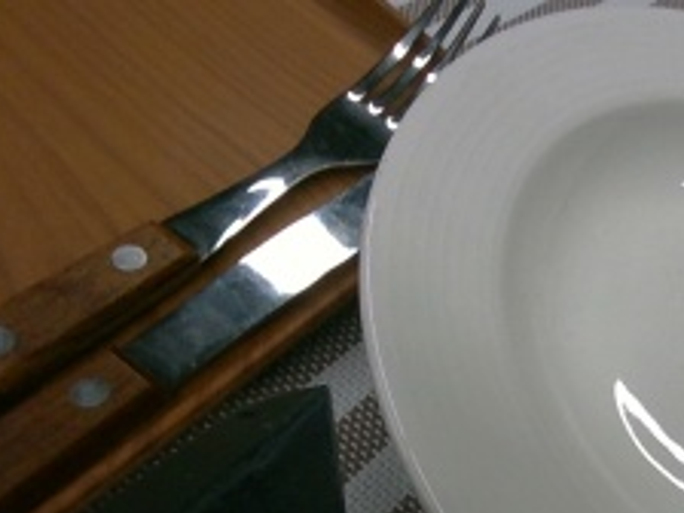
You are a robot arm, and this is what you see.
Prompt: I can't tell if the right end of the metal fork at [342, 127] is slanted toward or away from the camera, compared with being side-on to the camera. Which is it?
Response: away

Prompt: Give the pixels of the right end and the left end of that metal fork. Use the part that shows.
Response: [485, 6] and [195, 252]

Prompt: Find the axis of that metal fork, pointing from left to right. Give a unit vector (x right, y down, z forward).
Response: x=0.62, y=-0.66, z=0.43

